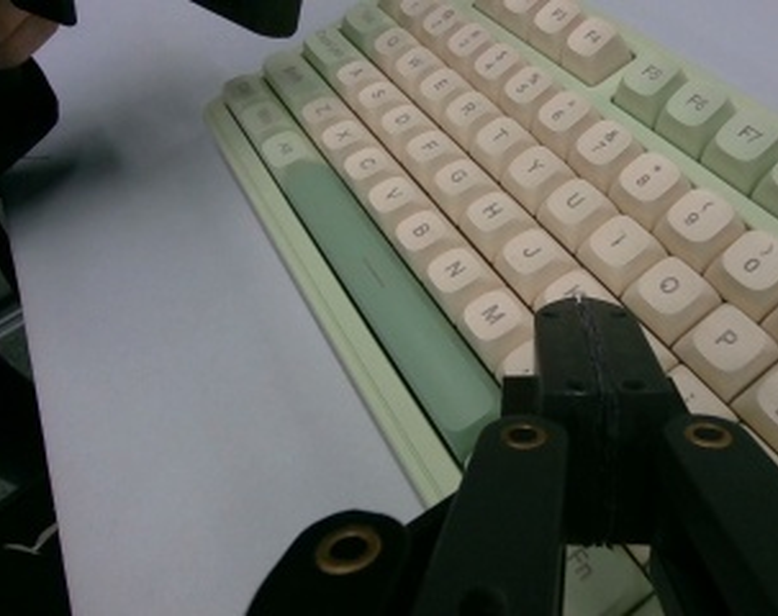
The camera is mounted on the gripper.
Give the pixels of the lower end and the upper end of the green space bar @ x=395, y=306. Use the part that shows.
x=488, y=440 and x=296, y=162
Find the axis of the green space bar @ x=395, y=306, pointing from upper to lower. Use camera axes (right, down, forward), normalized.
x=0.43, y=0.65, z=-0.63
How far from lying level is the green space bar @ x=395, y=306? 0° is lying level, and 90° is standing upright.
1°
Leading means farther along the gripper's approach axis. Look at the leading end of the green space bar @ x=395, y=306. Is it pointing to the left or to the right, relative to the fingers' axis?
Left
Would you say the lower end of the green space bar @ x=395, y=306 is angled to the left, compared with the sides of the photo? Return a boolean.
False
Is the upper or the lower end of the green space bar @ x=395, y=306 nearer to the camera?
Lower
